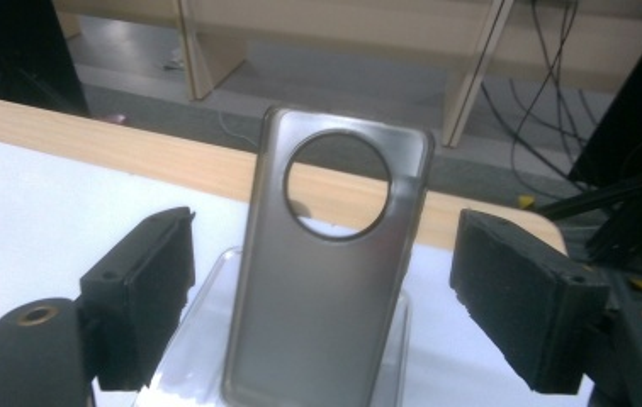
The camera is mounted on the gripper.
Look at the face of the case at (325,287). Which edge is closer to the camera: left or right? right
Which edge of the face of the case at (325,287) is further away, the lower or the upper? lower
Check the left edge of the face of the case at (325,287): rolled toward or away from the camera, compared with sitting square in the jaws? away
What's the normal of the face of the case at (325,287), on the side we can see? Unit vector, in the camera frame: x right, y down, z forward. x=-0.15, y=0.17, z=-0.97
